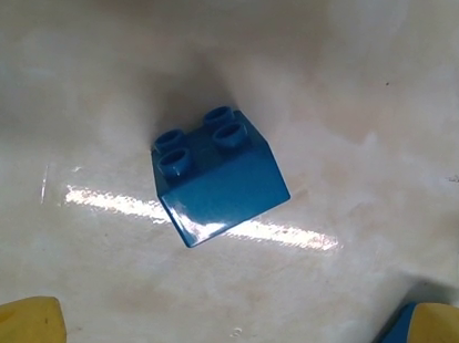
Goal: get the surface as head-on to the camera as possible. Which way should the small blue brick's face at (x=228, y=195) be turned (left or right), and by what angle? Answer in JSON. {"turn": "left", "degrees": 13}
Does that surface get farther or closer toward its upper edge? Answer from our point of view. closer
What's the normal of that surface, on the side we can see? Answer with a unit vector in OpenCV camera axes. (0.20, 0.38, -0.90)
